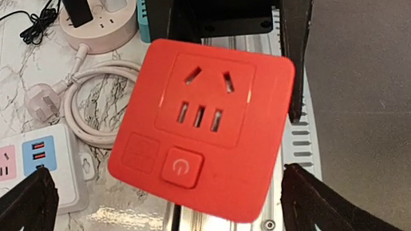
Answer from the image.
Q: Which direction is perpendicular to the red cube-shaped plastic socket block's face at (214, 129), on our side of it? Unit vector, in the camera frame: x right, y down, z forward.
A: [-0.23, -0.22, -0.95]
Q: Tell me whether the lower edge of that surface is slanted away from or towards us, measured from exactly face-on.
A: towards us
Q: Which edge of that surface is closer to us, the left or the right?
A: the right edge
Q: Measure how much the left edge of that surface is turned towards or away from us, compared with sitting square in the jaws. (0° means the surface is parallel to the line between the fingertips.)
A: away from us by 20°
